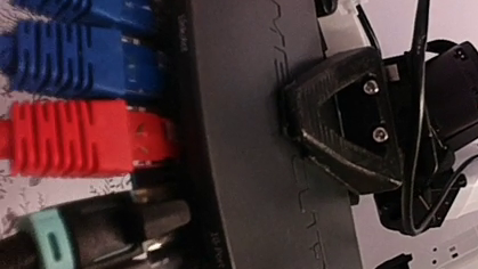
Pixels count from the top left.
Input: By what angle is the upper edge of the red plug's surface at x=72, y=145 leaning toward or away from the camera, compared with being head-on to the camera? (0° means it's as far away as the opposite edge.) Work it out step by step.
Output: Normal (right, down, forward): (0.66, -0.22, -0.72)
Result: away from the camera by 12 degrees
